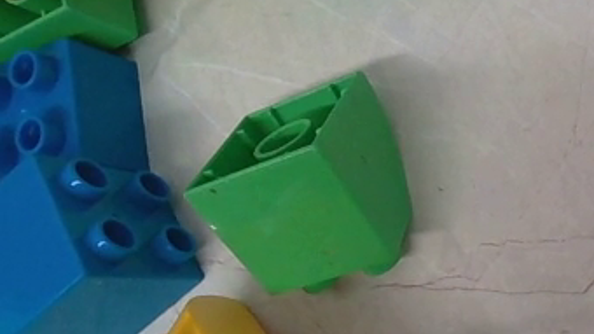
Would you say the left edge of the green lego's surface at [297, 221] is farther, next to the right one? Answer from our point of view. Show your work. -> Normal (right, down, forward): x=-0.33, y=0.53, z=-0.78
Result: yes
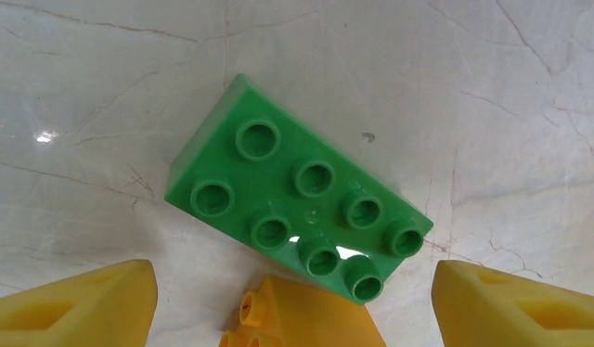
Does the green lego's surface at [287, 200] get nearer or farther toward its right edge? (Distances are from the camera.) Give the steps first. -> Normal (right, down, forward): x=0.25, y=0.41, z=-0.88
Result: farther
